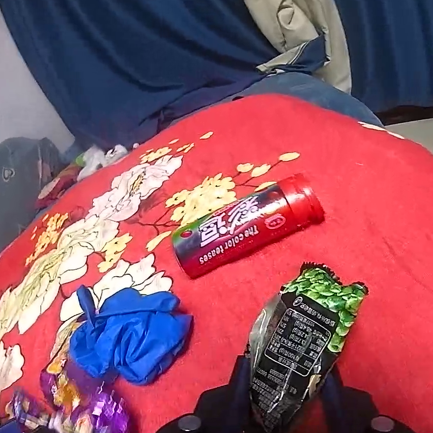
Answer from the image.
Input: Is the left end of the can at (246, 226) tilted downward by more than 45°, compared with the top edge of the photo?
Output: no
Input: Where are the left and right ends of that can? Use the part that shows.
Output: (178, 261) and (316, 193)
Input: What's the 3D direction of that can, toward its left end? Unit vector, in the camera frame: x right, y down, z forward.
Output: (-0.89, 0.45, 0.09)
